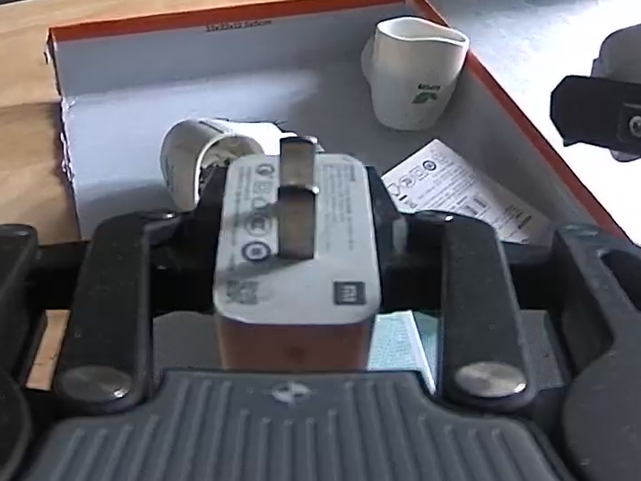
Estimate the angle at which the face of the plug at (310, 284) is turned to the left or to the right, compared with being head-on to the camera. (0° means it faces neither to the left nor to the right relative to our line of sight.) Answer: to the left by 1 degree
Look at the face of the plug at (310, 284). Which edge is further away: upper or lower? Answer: the upper edge
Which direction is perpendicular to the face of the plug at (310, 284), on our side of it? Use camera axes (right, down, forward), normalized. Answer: x=0.00, y=-0.67, z=-0.74
